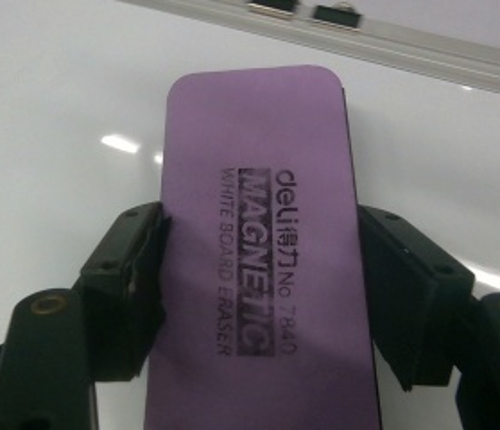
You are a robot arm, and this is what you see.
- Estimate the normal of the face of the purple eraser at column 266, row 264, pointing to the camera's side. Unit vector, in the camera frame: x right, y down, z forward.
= (-0.03, -0.30, -0.95)
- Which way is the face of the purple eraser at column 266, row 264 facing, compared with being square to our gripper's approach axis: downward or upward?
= Upward.
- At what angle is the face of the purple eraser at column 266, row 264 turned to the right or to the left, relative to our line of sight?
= 0 deg.
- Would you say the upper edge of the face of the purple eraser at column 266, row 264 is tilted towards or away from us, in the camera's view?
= Away from us.
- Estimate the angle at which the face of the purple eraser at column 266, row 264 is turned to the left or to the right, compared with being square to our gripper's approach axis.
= To the left by 8 deg.
